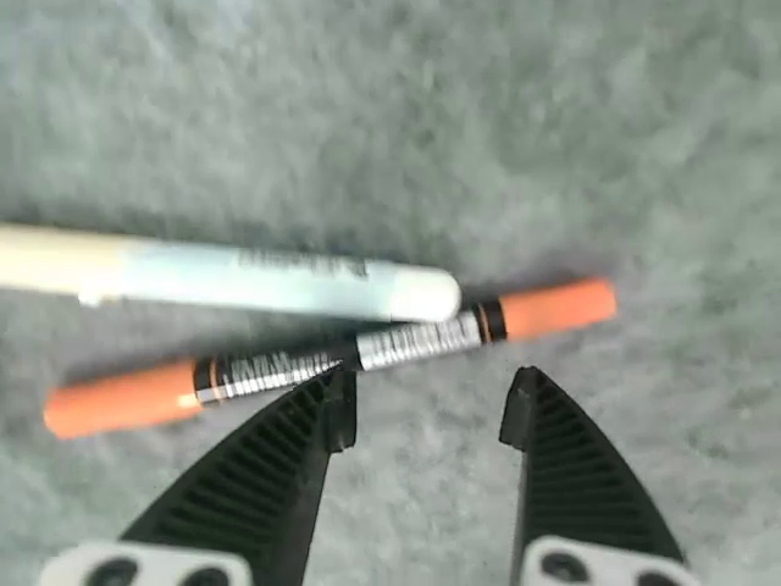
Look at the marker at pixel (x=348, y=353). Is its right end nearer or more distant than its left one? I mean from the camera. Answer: nearer
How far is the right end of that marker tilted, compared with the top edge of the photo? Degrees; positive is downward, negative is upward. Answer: -12
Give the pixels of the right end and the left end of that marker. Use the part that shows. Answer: (x=615, y=296) and (x=44, y=419)
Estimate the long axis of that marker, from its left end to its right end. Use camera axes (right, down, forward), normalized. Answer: x=0.97, y=-0.22, z=-0.14
